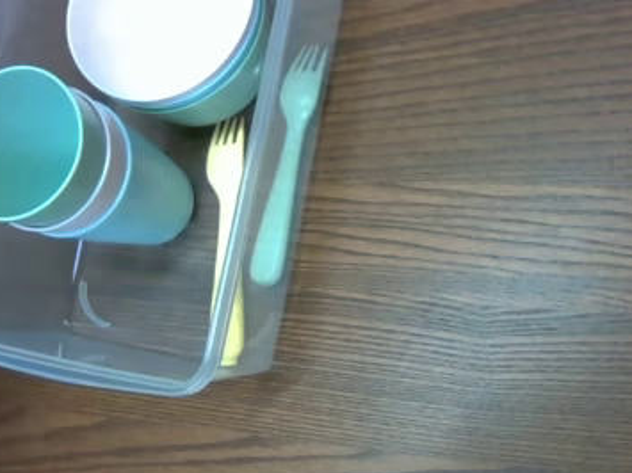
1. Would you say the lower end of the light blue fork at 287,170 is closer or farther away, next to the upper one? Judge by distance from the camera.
Closer
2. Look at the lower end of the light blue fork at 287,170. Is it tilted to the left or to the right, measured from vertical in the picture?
To the left
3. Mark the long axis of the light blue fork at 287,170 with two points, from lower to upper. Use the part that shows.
266,286 and 310,44
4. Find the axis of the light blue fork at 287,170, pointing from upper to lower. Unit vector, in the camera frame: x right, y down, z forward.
x=-0.18, y=0.98, z=-0.10
